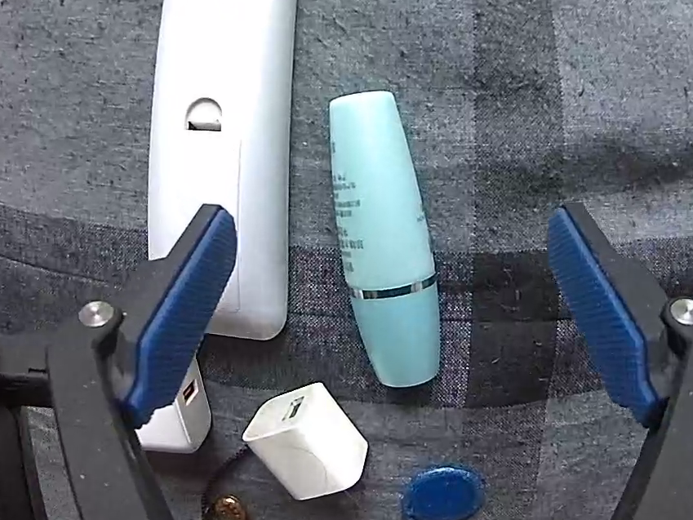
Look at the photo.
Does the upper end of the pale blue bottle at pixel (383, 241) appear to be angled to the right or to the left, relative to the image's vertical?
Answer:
Left
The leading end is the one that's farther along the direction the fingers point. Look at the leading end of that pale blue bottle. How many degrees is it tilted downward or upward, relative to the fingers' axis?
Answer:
64 degrees up
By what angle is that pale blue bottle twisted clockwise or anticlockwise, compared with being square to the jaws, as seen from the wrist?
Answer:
12 degrees anticlockwise
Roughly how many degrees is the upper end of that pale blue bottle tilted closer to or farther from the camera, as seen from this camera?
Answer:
8 degrees closer
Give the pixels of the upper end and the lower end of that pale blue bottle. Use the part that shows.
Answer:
(356, 93) and (413, 387)
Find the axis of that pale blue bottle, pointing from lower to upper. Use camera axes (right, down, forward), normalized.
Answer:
(-0.18, -0.97, -0.15)
